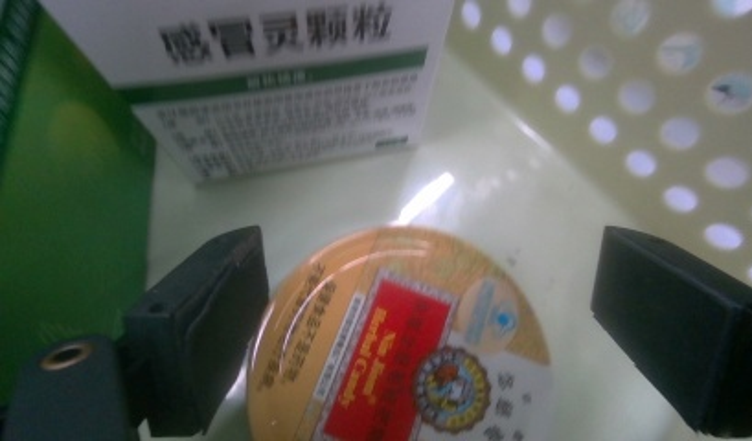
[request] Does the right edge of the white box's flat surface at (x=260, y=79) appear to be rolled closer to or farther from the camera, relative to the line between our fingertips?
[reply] farther
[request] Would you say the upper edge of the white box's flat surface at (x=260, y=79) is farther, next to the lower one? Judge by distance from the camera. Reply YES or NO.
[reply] NO
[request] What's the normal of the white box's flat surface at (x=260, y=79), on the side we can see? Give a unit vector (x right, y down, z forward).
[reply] [0.23, 0.91, -0.36]
